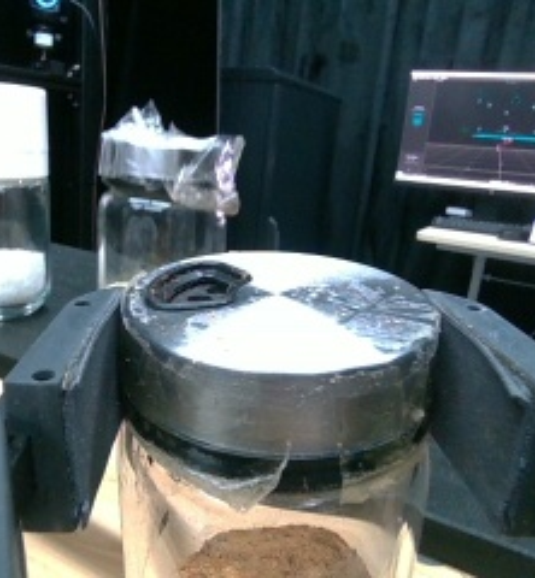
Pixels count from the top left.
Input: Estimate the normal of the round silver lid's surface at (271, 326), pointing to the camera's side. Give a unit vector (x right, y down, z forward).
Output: [0.05, -0.92, -0.38]
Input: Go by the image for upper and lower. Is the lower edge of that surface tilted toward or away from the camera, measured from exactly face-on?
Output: toward
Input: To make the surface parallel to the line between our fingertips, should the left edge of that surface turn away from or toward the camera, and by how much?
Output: turn it 1° away from the camera
